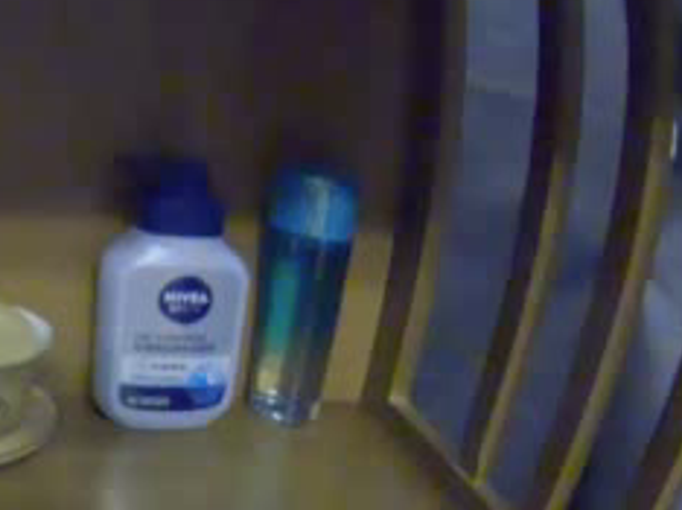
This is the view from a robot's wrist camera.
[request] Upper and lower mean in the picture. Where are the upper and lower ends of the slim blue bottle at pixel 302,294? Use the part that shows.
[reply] 315,166 and 280,424
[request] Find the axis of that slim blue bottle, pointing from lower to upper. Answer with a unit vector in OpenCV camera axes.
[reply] [0.17, -0.93, -0.32]
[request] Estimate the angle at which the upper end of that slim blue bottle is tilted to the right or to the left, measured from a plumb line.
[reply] 1° to the left.
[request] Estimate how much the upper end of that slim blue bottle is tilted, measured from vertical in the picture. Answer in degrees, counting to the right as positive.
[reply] 8
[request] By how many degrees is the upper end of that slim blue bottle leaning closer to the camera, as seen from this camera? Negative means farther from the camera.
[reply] 22
